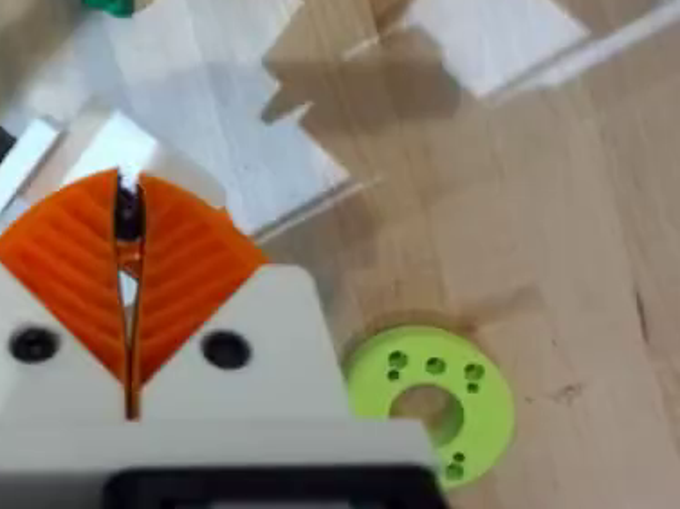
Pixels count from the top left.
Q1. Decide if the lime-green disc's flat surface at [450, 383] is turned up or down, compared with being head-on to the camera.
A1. Down

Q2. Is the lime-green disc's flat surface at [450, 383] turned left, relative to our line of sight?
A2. No

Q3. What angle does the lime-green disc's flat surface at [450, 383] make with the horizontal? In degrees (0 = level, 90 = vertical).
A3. 2 deg

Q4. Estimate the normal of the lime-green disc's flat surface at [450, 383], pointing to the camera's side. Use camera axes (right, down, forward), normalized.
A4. (0.19, 0.24, -0.95)

